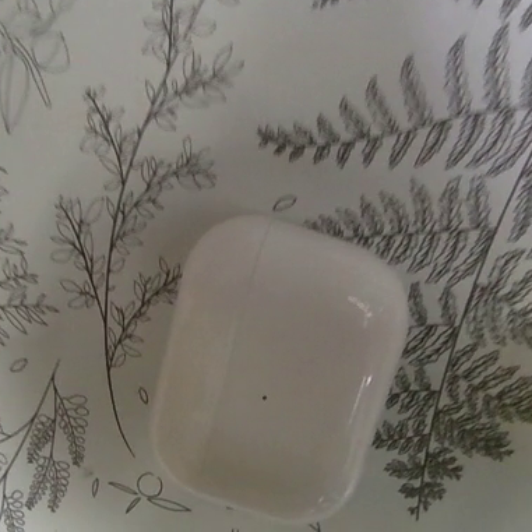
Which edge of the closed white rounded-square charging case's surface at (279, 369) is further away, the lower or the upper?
lower
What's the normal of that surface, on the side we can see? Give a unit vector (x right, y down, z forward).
x=-0.20, y=0.26, z=-0.95
